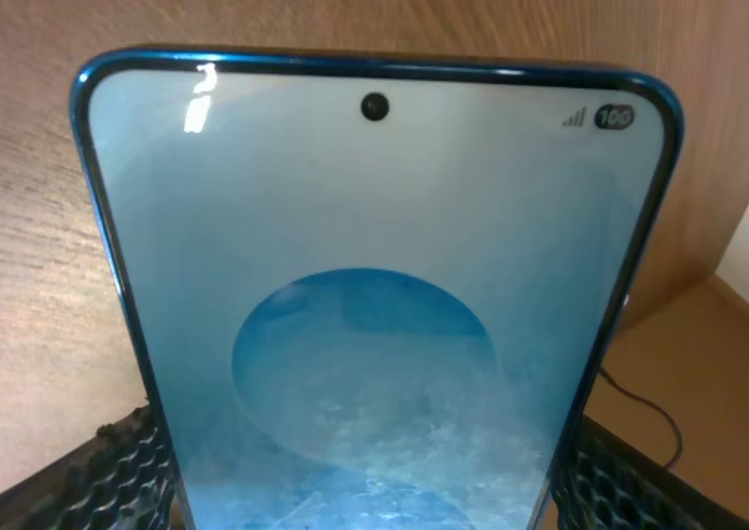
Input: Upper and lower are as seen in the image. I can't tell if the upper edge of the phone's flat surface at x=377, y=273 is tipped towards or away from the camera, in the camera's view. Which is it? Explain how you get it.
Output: Normal (right, down, forward): [-0.02, 0.46, -0.89]
Result: towards the camera
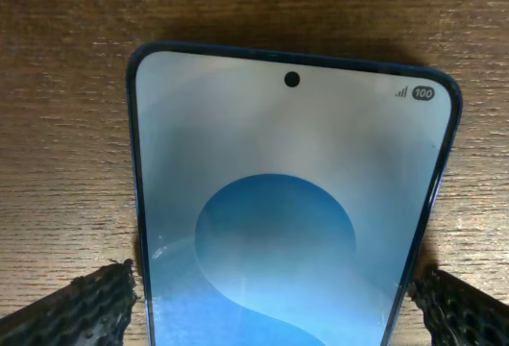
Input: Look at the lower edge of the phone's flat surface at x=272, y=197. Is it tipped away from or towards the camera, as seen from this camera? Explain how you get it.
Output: Normal (right, down, forward): [-0.14, 0.35, -0.92]
Result: away from the camera
